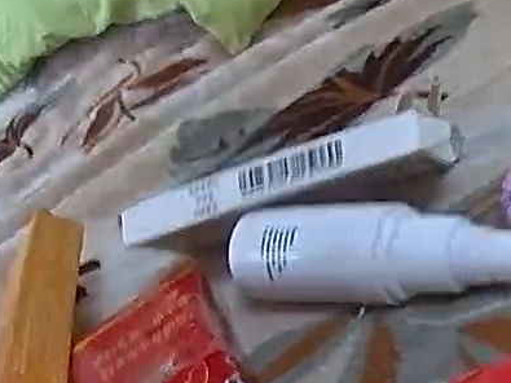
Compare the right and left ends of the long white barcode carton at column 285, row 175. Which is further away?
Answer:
Left
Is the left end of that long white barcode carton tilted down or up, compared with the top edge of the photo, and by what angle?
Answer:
Down by 18 degrees
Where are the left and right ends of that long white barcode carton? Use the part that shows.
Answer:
column 121, row 233 and column 452, row 126
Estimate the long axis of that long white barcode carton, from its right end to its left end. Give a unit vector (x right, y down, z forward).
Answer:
(-0.87, 0.27, 0.41)
